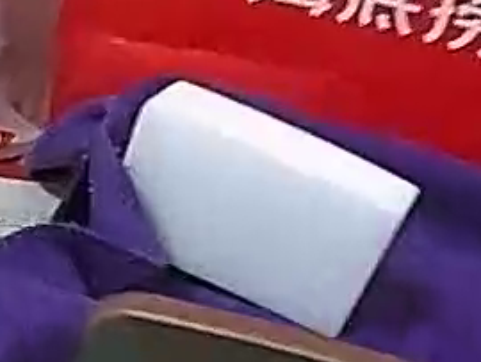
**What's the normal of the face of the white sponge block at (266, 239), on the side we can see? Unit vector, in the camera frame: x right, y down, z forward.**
[-0.26, 0.29, -0.92]

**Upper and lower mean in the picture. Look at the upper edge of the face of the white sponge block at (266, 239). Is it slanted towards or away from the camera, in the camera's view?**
Towards the camera.

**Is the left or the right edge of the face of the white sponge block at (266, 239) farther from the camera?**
The left edge.

